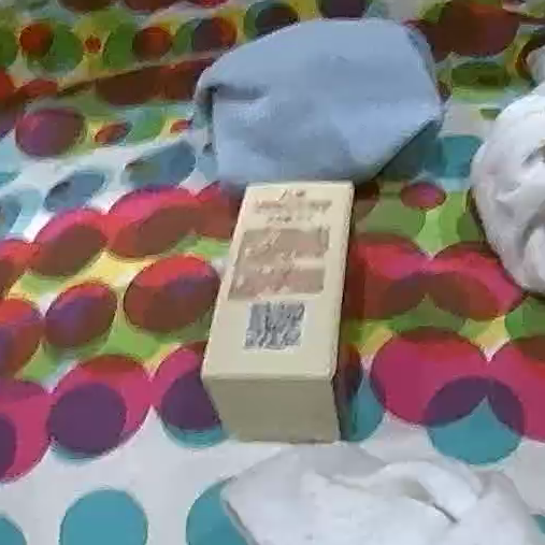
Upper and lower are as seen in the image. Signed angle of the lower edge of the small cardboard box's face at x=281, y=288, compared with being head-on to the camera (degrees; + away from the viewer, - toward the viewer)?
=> -40
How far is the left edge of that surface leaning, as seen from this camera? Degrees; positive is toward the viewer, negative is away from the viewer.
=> -10
